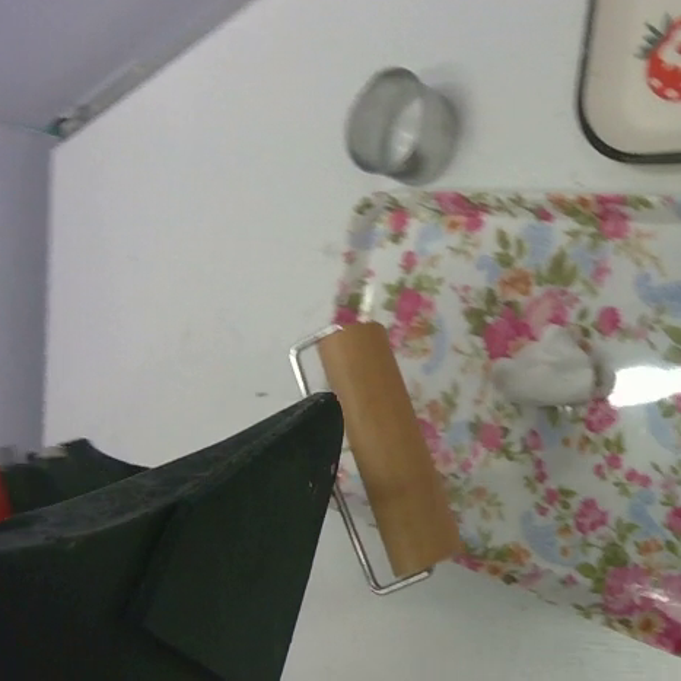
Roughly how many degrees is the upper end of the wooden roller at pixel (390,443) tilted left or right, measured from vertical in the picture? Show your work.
Ends: upper (347,325); lower (434,565)
Result: left by 20 degrees
